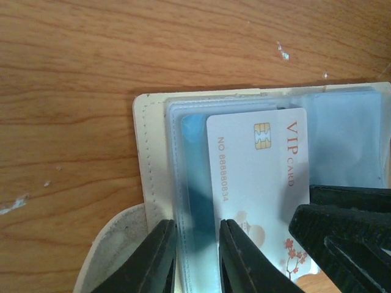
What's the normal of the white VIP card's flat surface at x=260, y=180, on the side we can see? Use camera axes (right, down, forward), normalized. x=0.40, y=0.05, z=-0.92
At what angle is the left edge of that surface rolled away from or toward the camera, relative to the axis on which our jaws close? toward the camera by 24 deg
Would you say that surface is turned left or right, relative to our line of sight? right
